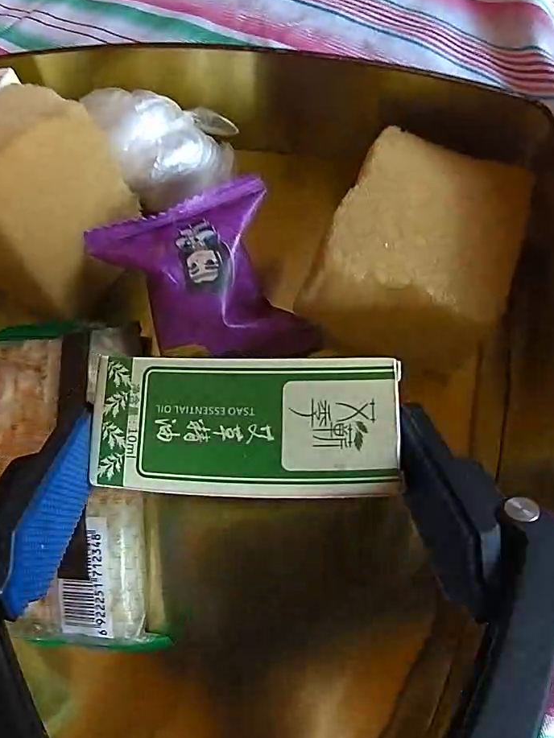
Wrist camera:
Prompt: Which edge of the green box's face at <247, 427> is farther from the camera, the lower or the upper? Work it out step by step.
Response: Normal (right, down, forward): x=-0.04, y=-0.28, z=-0.96
Result: upper

